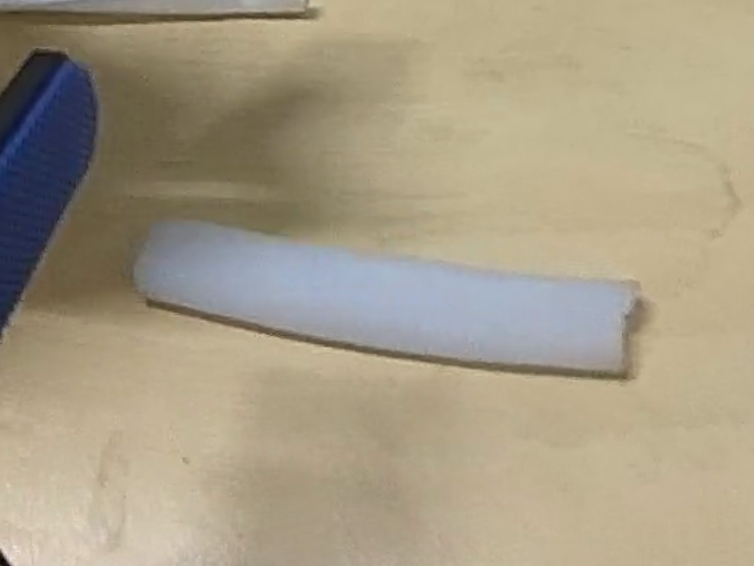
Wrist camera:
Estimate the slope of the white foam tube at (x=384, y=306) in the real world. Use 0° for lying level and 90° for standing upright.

1 deg

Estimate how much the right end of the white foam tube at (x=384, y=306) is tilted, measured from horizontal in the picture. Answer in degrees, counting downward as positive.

10

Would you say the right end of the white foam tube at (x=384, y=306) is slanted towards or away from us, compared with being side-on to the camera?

towards

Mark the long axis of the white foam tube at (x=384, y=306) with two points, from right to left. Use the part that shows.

(x=633, y=334) and (x=139, y=250)

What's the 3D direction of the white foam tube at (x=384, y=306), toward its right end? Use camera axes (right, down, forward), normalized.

x=0.97, y=0.17, z=-0.20

